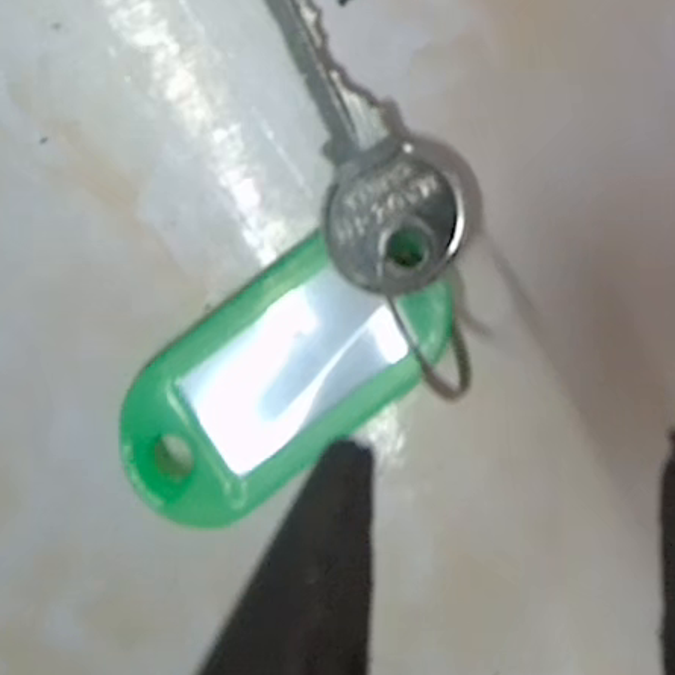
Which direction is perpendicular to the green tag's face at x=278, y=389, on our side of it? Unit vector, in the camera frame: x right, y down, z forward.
[-0.17, 0.42, -0.89]
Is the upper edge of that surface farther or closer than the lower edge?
Closer
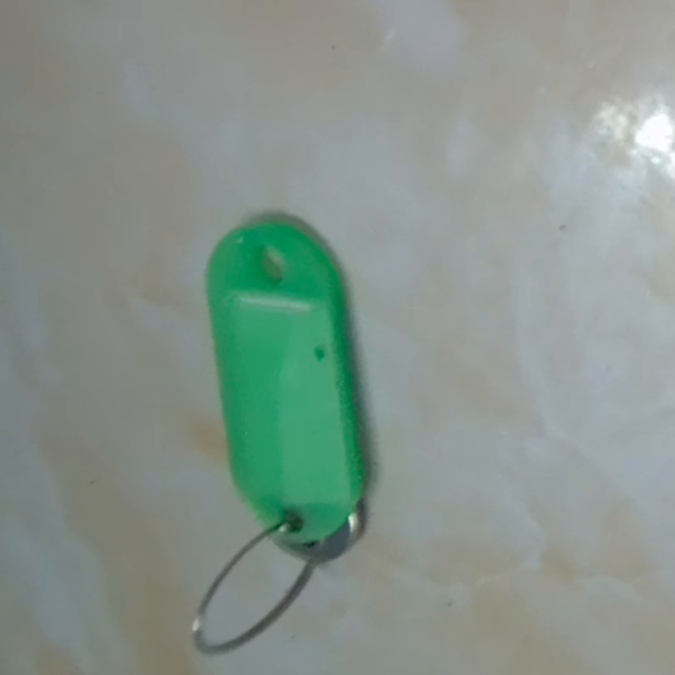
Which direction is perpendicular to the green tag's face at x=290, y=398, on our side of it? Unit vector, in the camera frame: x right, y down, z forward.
[-0.71, 0.36, -0.60]
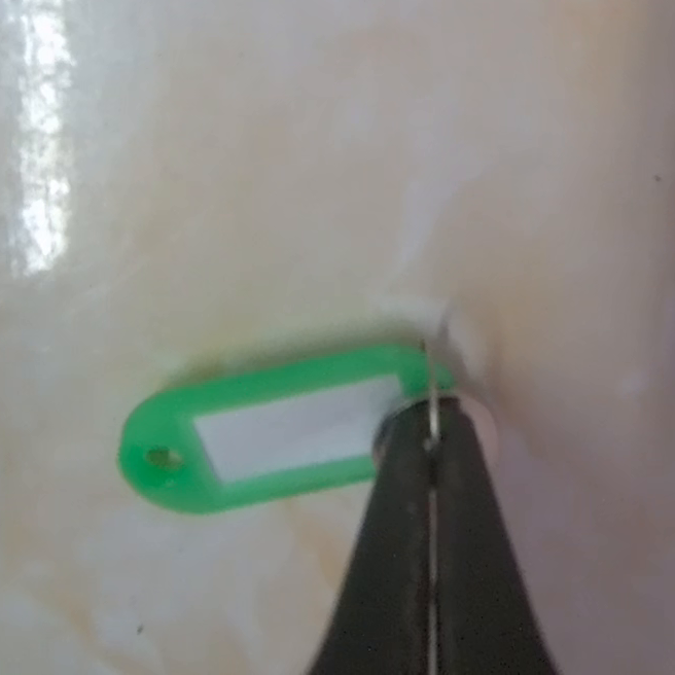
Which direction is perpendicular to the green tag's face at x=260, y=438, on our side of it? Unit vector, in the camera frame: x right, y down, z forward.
[-0.05, 0.52, -0.85]
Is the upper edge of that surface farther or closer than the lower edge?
Closer
